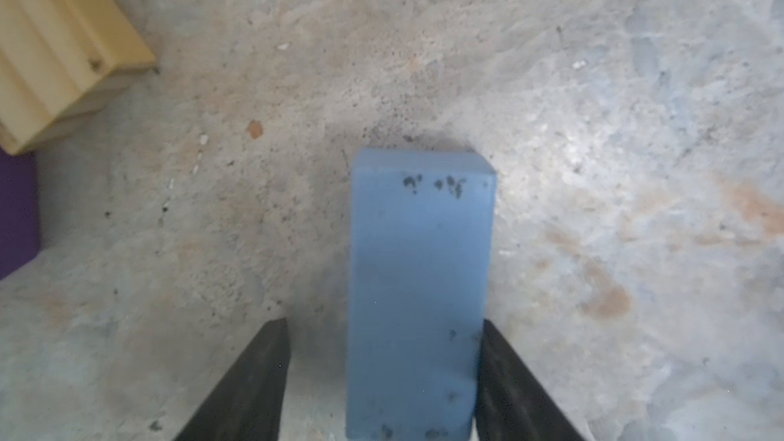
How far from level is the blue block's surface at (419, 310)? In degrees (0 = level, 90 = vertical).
2°
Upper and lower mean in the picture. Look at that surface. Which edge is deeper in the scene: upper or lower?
Lower
